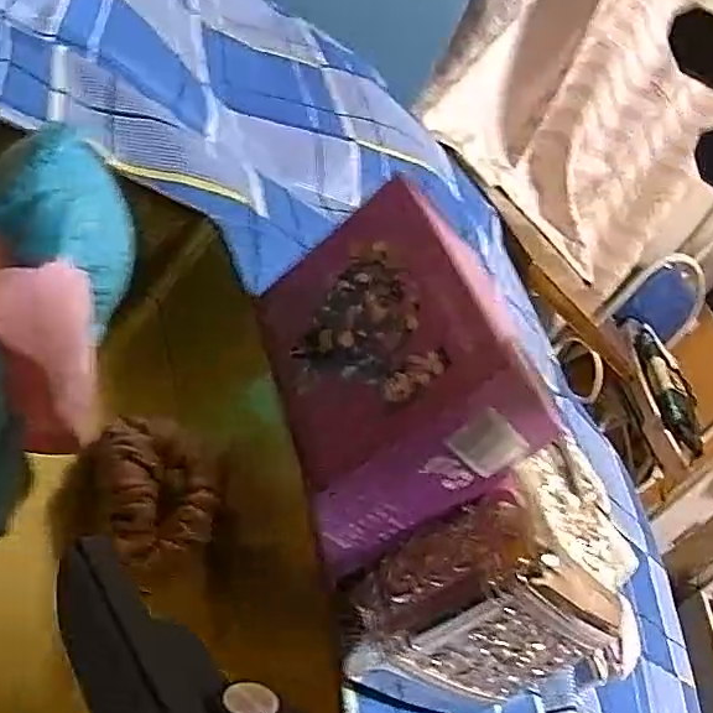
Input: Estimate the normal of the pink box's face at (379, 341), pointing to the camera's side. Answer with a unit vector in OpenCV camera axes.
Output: x=-0.56, y=-0.42, z=-0.71
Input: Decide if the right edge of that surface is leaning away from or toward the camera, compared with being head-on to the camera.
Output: Toward.
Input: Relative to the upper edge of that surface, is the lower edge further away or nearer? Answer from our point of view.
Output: Nearer.
